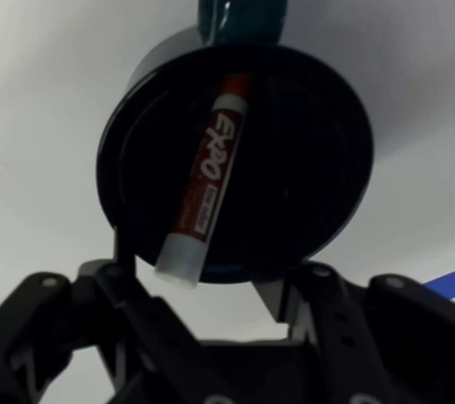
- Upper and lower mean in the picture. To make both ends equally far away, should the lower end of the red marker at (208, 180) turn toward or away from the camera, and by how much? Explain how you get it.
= Ends: lower (175, 281); upper (243, 73)
Axis, upper to lower (right, down, forward): x=-0.26, y=0.89, z=-0.38
Result: turn it away from the camera by 26°
